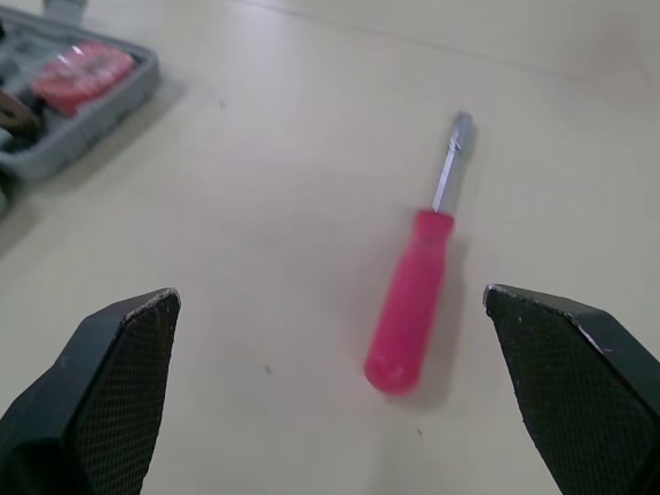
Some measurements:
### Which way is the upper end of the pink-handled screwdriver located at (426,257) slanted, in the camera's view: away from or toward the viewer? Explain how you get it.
Ends: upper (471,114); lower (382,392)
Axis, lower to upper (right, down, forward): x=0.35, y=-0.65, z=0.67
Result: Away from the viewer.

